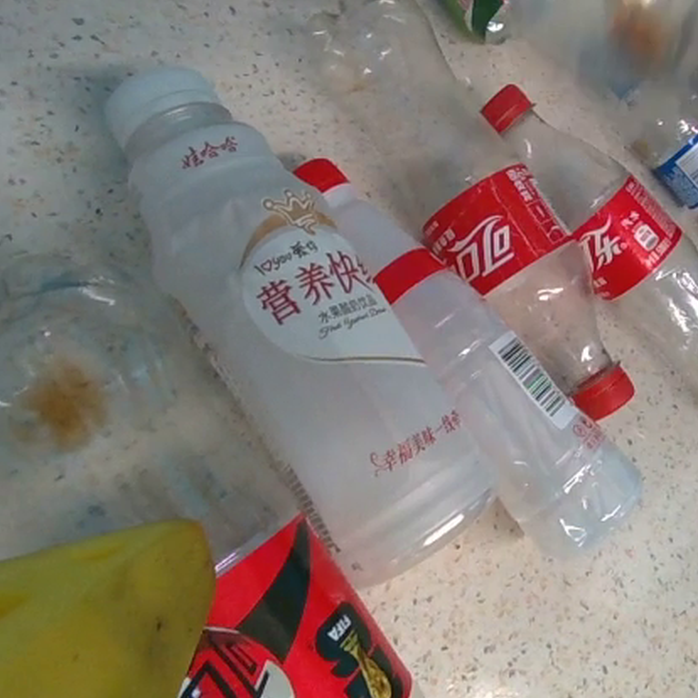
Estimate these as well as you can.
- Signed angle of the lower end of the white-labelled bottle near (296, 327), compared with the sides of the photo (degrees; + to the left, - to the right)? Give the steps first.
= Ends: lower (435, 550); upper (141, 74)
Result: -32
